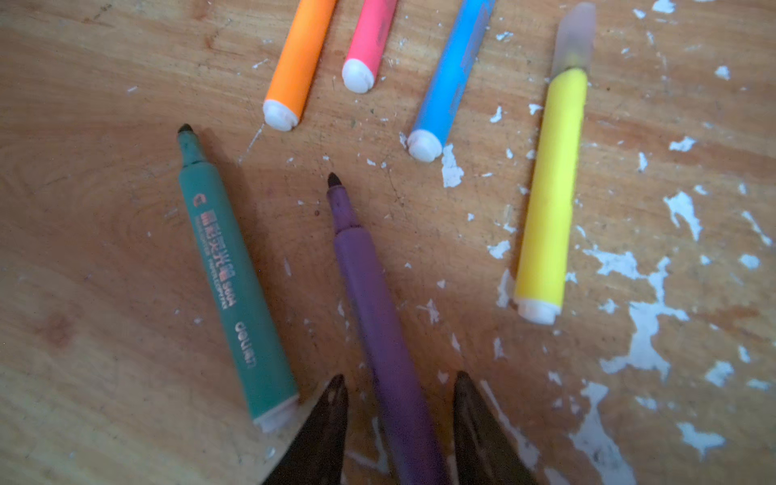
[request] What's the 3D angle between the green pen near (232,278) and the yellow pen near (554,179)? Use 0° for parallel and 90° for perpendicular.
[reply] 44°
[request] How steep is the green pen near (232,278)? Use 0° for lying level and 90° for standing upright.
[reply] 1°
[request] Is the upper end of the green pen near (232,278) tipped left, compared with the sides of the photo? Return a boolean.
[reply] True
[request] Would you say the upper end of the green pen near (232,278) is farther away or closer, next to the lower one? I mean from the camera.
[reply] Farther away
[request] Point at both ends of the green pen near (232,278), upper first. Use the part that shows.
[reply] (183,124) and (280,427)
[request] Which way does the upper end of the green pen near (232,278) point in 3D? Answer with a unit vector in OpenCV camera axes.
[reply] x=-0.46, y=-0.85, z=0.26
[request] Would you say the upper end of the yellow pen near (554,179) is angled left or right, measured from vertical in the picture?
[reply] Right
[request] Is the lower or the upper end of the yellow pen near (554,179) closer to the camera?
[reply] Lower
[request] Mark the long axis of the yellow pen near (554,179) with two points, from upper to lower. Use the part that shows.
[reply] (580,3) and (533,322)
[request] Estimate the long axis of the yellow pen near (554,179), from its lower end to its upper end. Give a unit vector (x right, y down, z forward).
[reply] x=0.29, y=-0.93, z=0.21
